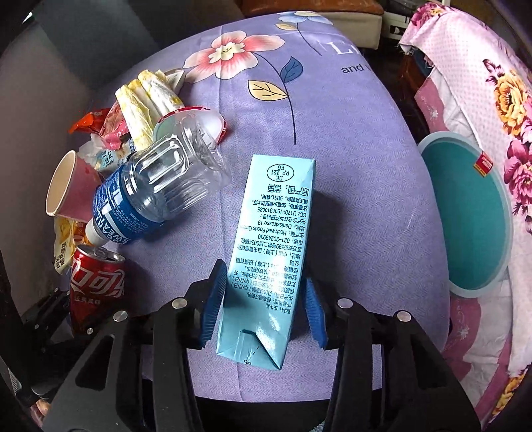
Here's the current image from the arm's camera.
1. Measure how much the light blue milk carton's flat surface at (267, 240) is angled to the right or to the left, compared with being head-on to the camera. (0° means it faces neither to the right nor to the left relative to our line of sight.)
left by 10°
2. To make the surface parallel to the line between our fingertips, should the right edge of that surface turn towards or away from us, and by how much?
turn it away from us by 12°
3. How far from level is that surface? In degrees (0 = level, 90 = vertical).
3°
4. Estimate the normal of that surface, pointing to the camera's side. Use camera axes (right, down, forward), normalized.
(-0.18, -0.21, -0.96)
